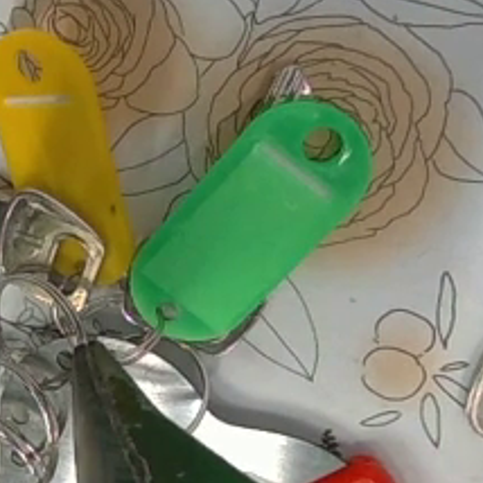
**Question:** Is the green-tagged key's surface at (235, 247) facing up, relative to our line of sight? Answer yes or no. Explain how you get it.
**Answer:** Normal (right, down, forward): x=-0.13, y=0.28, z=-0.95
Result: No

